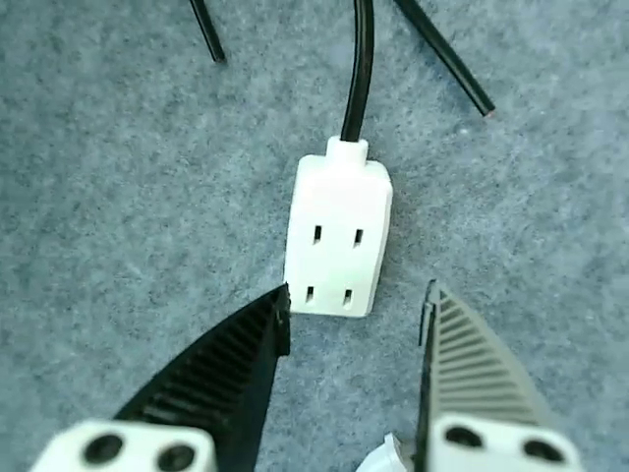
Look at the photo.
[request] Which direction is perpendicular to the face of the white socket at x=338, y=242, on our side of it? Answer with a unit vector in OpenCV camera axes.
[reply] (-0.02, 0.41, -0.91)
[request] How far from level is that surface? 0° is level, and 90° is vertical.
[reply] 8 degrees
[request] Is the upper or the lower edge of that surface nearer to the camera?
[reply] the upper edge
